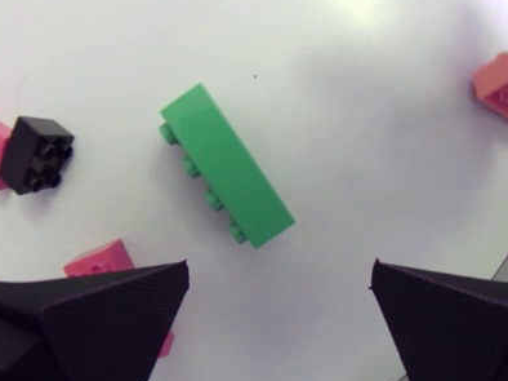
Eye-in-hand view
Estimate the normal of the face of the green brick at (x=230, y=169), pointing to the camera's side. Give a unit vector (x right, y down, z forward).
(0.06, 0.13, -0.99)
